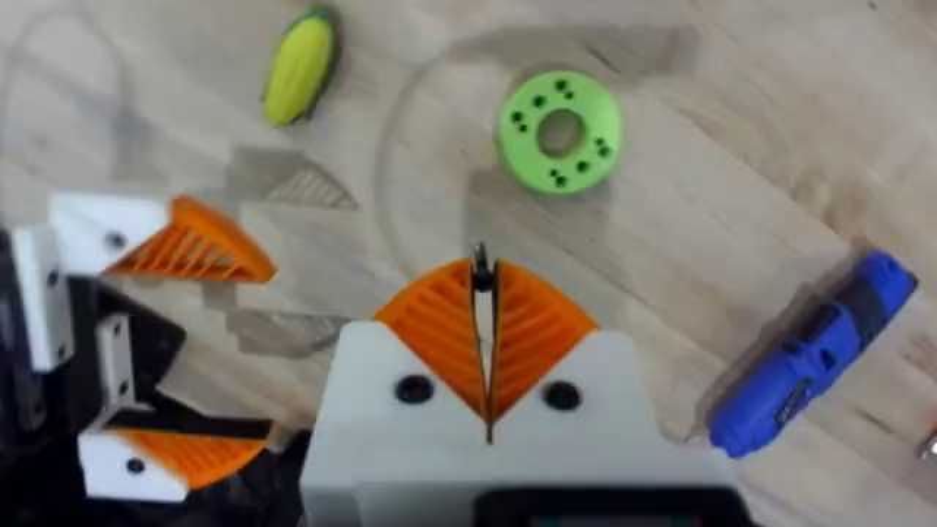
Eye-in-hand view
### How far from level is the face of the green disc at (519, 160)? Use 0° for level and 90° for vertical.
1 degree

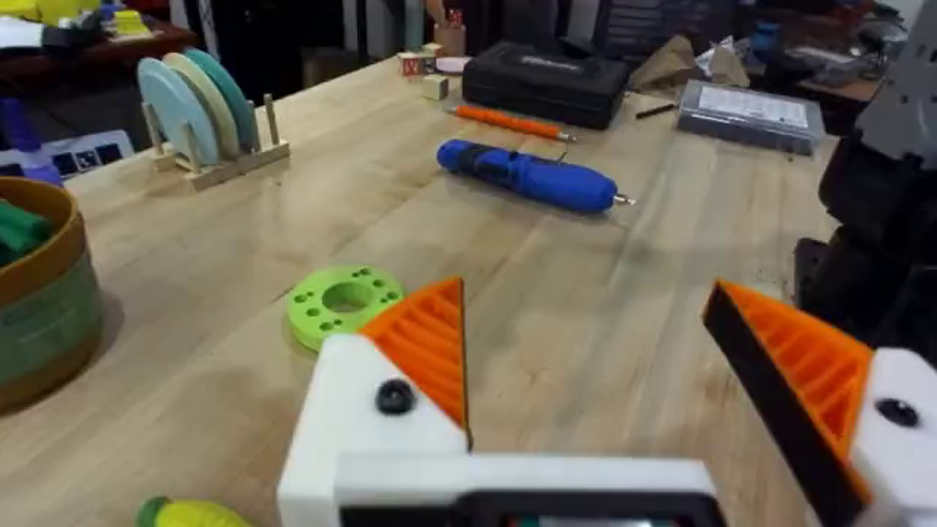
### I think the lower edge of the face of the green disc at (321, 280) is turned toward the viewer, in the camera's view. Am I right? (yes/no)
yes

